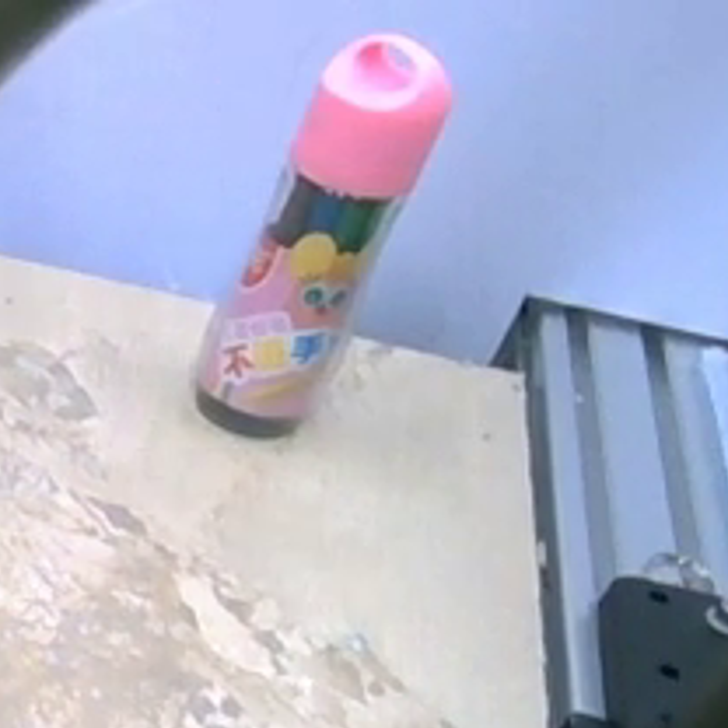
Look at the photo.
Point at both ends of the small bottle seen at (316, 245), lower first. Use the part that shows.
(232, 429) and (409, 38)
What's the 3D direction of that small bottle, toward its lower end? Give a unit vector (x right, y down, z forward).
[-0.36, 0.84, 0.42]
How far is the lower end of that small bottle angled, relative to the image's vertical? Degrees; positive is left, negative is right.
24
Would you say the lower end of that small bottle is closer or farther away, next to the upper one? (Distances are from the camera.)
farther away
